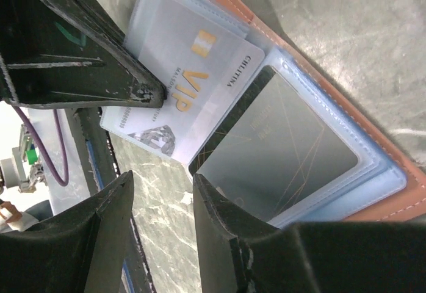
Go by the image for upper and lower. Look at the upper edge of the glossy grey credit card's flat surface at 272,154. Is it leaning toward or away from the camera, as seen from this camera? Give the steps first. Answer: Normal (right, down, forward): (-0.71, 0.19, -0.68)
Result: toward the camera
